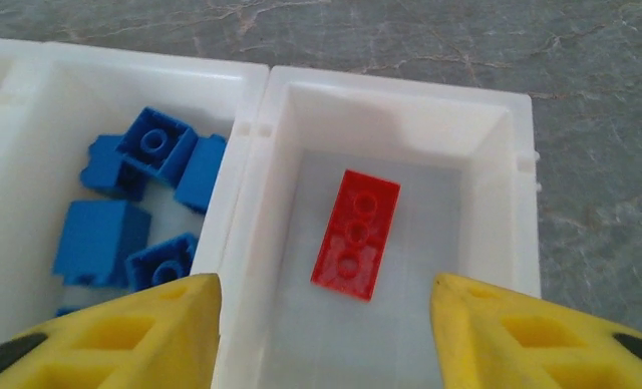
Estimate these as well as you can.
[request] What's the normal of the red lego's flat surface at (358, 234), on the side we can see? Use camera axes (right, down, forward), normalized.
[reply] [-0.08, -0.22, -0.97]
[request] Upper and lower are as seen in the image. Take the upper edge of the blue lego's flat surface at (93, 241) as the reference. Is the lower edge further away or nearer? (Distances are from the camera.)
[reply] nearer
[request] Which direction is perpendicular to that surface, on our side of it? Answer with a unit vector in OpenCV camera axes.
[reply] [-0.04, -0.28, -0.96]
